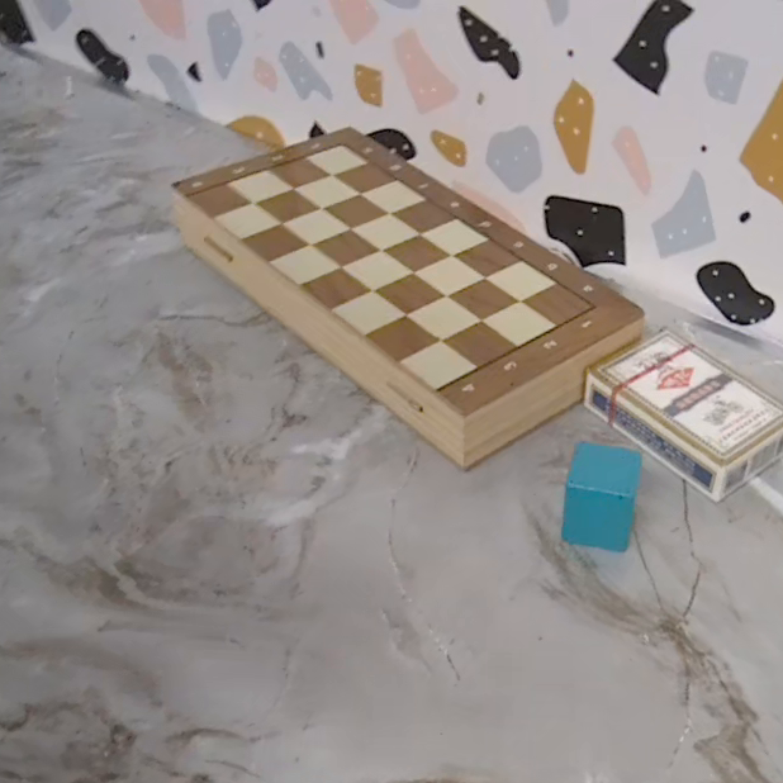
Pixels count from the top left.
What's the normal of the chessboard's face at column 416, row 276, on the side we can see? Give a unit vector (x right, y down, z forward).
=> (-0.07, -0.83, -0.56)
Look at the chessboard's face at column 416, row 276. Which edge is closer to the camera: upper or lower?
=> The lower edge.
